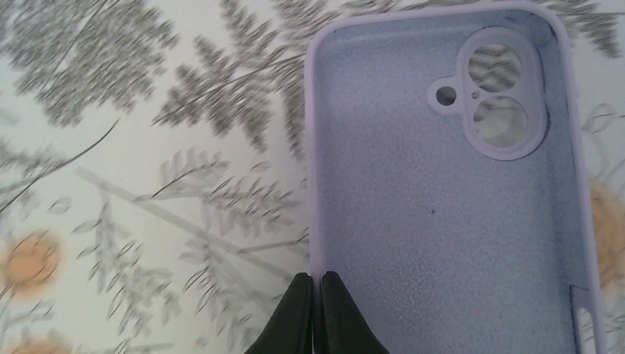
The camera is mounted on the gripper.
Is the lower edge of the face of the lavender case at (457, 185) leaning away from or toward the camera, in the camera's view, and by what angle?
toward by 5°
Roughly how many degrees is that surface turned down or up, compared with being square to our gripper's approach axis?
up by 31°
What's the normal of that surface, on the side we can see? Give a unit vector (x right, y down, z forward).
(-0.07, -0.11, -0.99)
